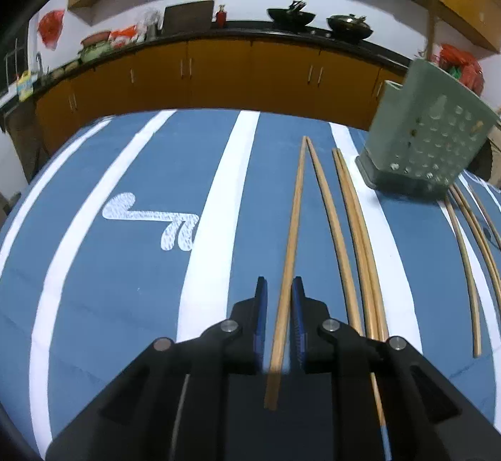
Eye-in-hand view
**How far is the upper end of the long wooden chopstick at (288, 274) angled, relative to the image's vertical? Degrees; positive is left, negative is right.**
-7

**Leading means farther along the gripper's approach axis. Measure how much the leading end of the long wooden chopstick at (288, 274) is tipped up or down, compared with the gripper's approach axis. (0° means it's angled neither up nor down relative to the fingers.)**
Up by 36°.

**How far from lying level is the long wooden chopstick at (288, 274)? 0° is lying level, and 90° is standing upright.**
0°.

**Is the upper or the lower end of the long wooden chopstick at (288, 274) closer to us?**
The lower end.

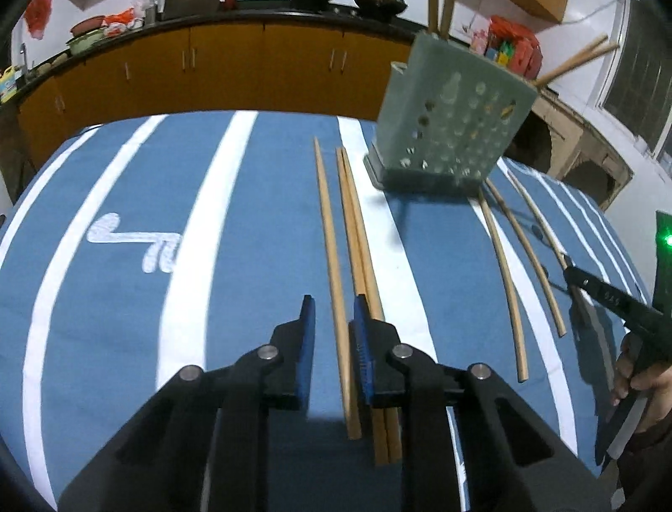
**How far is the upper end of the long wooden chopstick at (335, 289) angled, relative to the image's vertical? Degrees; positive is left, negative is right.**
7

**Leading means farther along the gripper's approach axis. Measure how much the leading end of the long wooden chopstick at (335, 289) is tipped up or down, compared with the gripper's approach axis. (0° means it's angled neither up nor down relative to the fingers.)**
Up by 36°.

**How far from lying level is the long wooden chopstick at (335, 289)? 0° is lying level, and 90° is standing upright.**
0°.

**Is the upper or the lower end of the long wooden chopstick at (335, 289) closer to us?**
The lower end.

